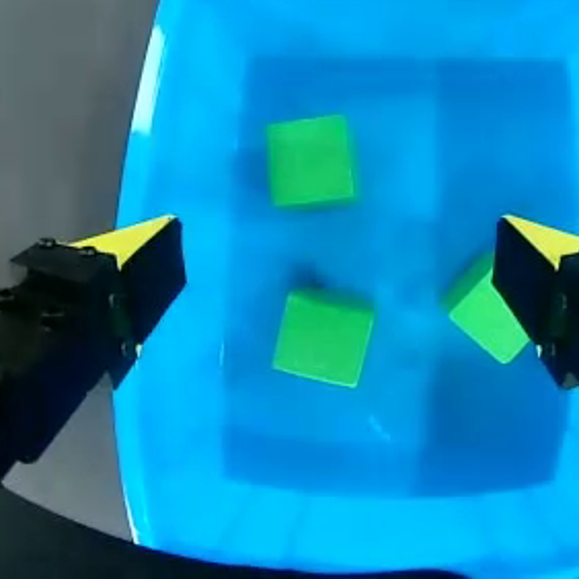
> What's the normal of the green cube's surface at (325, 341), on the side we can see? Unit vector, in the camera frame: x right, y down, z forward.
(-0.24, 0.15, -0.96)
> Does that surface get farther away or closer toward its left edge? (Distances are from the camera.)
farther away
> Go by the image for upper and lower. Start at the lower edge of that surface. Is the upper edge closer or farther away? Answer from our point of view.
closer
